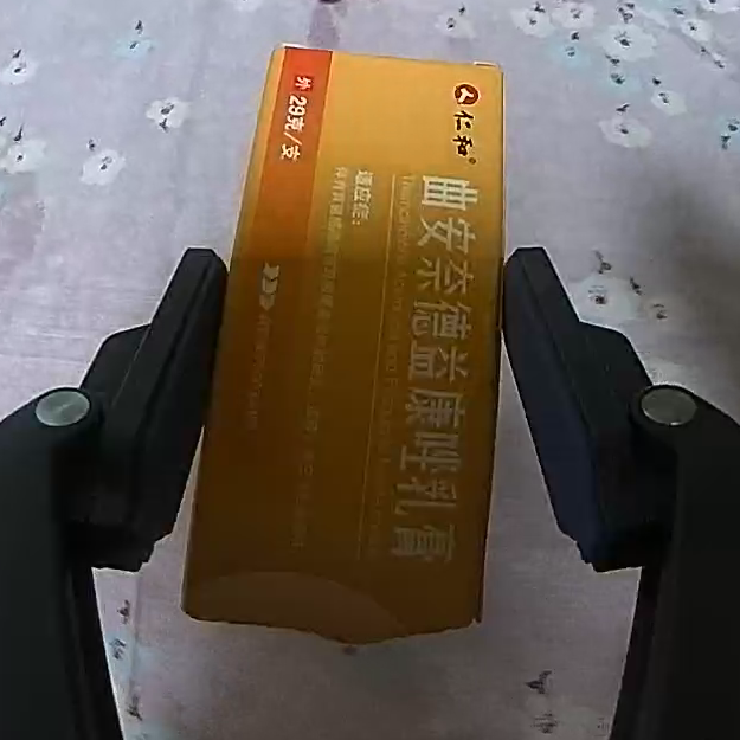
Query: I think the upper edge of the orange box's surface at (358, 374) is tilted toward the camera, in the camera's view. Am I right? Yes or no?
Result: No.
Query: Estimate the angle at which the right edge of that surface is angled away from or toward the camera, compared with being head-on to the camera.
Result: Away from the camera by 4 degrees.
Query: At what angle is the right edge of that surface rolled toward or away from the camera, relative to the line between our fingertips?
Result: Away from the camera by 3 degrees.
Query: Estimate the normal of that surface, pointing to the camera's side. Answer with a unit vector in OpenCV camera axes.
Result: x=0.07, y=-0.24, z=-0.97
